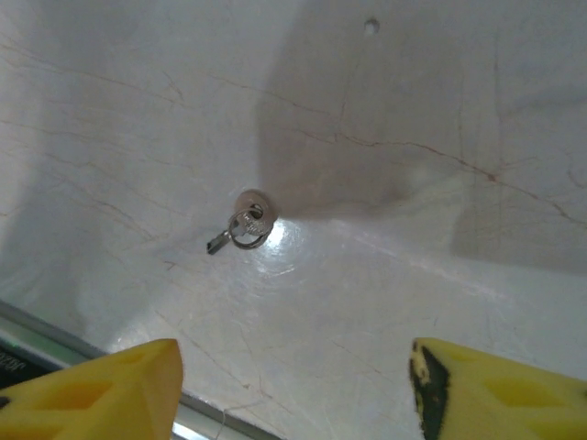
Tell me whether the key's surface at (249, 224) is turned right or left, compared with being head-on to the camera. left
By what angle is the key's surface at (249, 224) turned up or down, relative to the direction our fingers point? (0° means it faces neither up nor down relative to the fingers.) 3° up
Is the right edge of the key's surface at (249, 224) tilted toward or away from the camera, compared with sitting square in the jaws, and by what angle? 15° toward
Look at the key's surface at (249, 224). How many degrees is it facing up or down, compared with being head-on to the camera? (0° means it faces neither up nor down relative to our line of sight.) 25° down
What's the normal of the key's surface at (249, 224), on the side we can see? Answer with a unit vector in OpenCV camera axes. x=-0.25, y=0.38, z=-0.89
